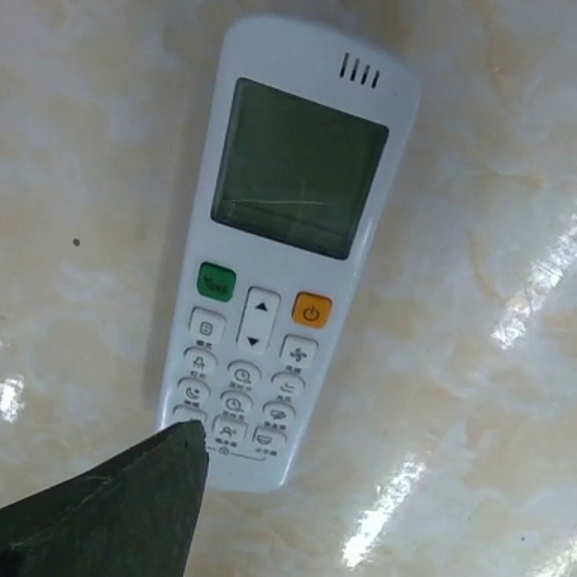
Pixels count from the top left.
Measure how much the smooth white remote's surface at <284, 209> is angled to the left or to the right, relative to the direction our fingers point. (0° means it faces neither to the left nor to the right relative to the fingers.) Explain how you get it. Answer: Normal (right, down, forward): (-0.12, 0.45, -0.88)
Fingers: (0.11, -0.69, 0.72)
Result: 1° right
